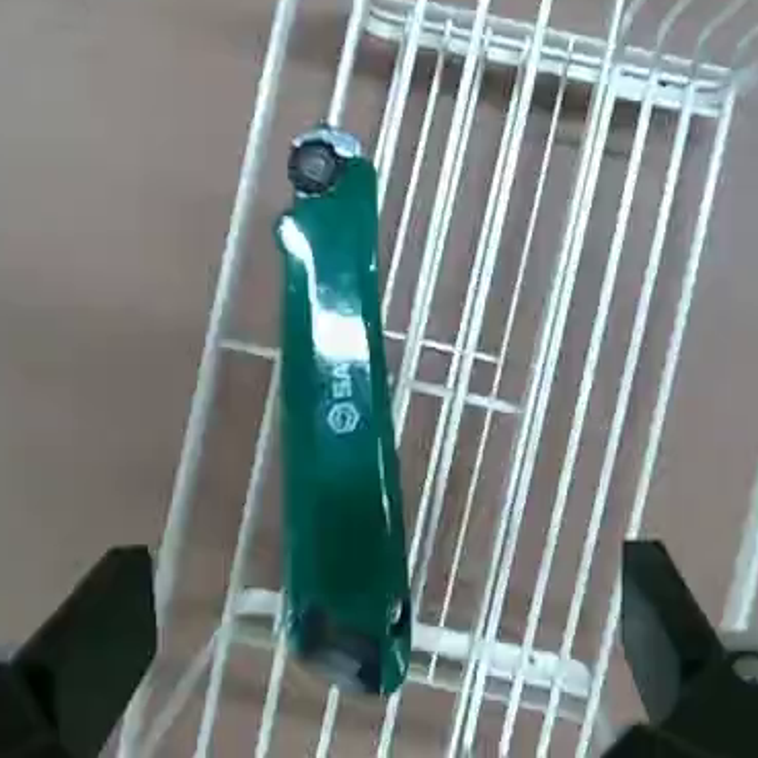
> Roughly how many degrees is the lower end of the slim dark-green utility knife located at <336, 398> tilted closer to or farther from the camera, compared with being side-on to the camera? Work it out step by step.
Ends: lower <350, 697>; upper <324, 128>
Axis, upper to lower (right, down, forward): [0.05, 0.99, 0.10]
Result: farther by 8 degrees
